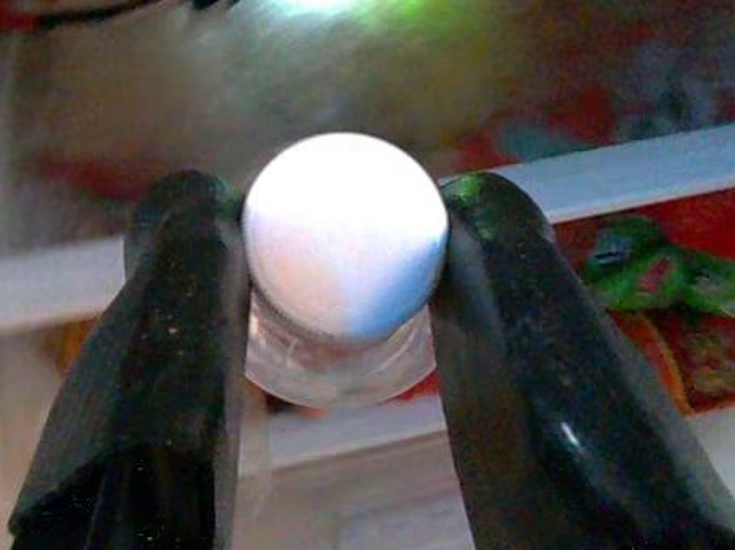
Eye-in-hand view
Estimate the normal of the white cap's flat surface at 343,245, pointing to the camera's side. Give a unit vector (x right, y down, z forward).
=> (0.04, -0.15, -0.99)
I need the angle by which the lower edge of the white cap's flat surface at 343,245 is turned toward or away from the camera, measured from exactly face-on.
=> 11 degrees toward
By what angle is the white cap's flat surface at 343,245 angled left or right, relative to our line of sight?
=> 0 degrees
